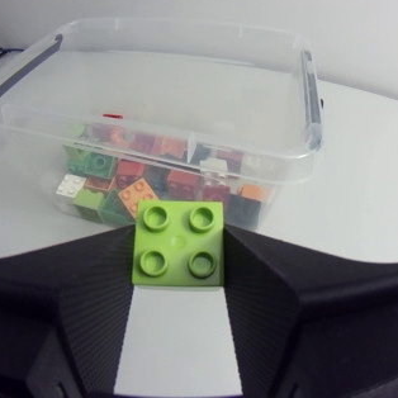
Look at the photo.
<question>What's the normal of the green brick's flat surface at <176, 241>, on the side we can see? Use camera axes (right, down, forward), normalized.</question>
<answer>x=0.04, y=-0.29, z=-0.96</answer>
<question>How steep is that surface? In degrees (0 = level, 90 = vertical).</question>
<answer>20 degrees</answer>
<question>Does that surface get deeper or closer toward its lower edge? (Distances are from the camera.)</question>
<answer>closer</answer>
